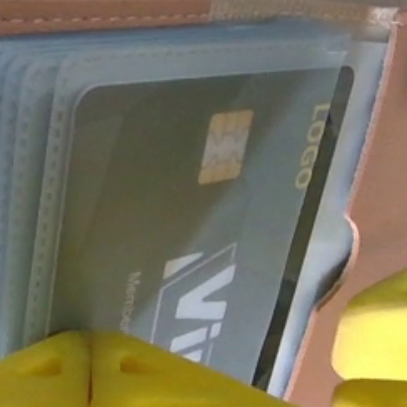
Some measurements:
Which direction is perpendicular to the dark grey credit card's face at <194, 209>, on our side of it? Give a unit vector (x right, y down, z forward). [0.70, 0.39, -0.60]
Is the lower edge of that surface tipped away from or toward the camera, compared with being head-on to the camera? Away from the camera
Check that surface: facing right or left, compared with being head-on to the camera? Right
